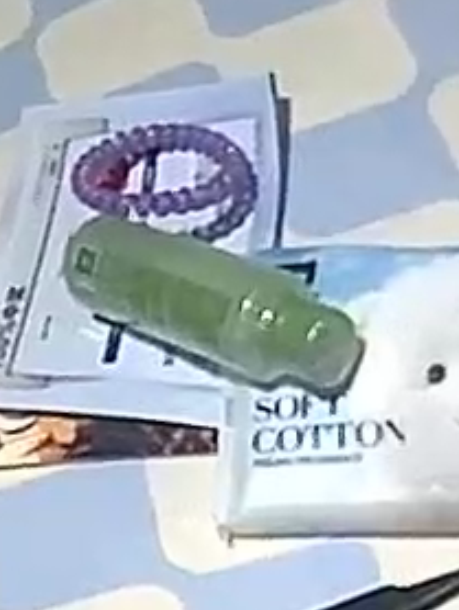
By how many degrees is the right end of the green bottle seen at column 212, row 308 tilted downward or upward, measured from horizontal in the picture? 21° down
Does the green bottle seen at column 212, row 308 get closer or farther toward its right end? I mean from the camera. closer
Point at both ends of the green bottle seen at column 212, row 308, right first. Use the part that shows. column 359, row 369 and column 62, row 254
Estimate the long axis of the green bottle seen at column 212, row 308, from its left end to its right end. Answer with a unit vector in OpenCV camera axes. [0.79, 0.28, -0.55]
